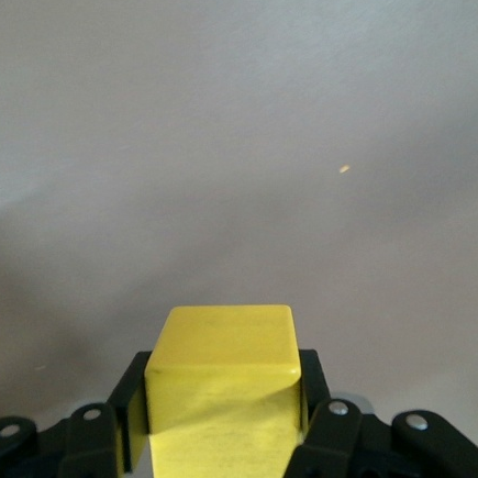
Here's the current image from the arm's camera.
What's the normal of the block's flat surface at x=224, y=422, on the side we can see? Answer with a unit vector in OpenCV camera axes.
x=-0.07, y=0.23, z=-0.97
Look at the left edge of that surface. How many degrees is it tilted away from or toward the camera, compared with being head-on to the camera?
7° away
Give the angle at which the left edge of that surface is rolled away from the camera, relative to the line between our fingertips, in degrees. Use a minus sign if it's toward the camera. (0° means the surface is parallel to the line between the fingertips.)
3
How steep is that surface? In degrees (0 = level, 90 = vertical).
4°
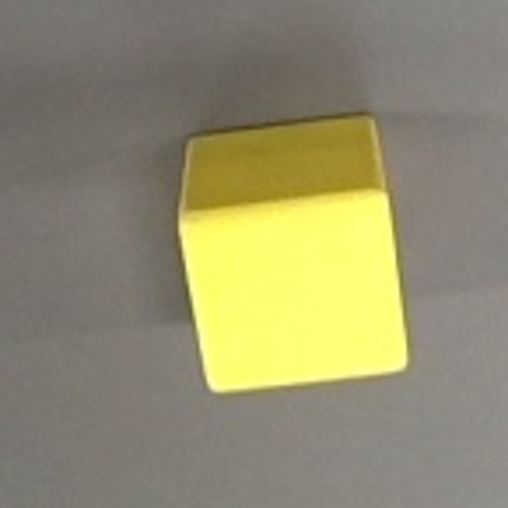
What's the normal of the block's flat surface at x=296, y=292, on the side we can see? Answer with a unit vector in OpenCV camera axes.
x=-0.04, y=0.49, z=-0.87
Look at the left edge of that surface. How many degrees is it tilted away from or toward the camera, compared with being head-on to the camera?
1° away
